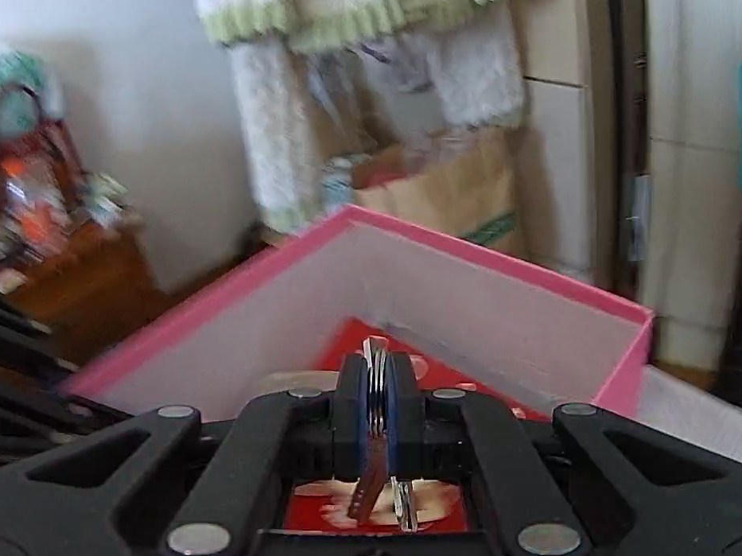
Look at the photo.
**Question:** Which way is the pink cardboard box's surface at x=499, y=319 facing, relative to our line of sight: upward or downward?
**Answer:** down

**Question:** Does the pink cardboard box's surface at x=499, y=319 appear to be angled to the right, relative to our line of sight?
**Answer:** no

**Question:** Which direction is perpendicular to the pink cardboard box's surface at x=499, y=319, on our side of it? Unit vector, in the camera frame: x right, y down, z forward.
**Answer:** (-0.70, 0.47, -0.54)

